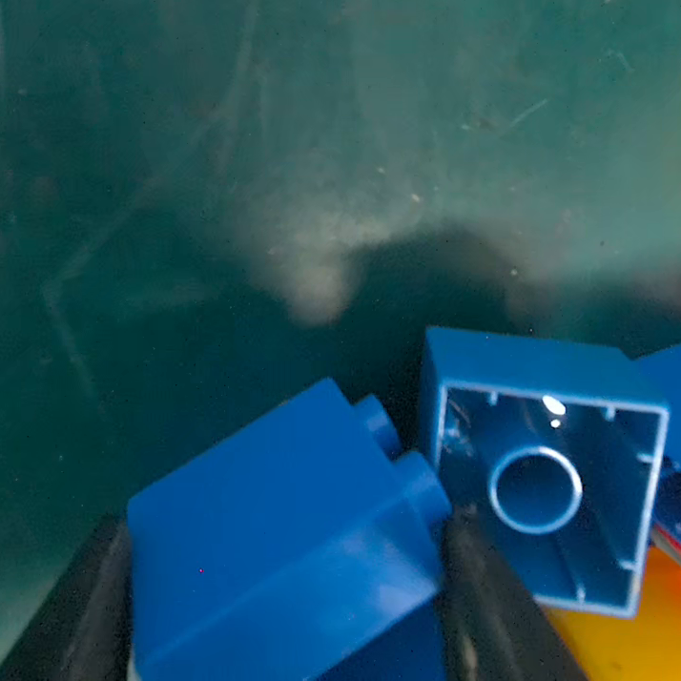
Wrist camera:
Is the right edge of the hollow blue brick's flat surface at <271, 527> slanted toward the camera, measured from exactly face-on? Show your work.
Normal (right, down, forward): x=-0.29, y=-0.69, z=-0.67
Result: Yes
